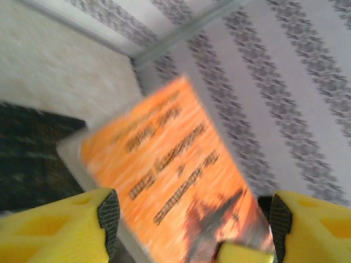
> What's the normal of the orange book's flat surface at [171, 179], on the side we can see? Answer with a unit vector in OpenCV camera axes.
x=0.62, y=-0.20, z=-0.76
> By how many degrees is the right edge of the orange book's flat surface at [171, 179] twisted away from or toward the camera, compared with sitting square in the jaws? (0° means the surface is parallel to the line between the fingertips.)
42 deg away.
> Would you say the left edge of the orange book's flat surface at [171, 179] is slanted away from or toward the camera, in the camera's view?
Toward.
